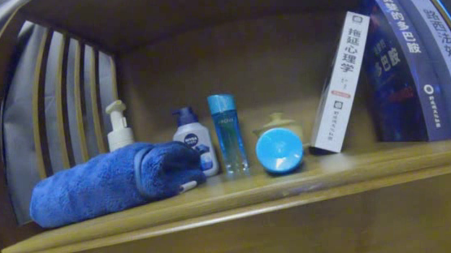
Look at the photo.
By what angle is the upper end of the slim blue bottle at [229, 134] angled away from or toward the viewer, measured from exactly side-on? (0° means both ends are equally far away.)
away from the viewer by 1°
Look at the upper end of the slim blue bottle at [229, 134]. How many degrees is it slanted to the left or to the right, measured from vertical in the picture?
to the left by 15°
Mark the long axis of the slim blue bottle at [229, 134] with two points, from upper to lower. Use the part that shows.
[218, 93] and [240, 175]
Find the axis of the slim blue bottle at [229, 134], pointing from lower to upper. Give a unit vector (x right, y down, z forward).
[-0.23, -0.97, 0.05]
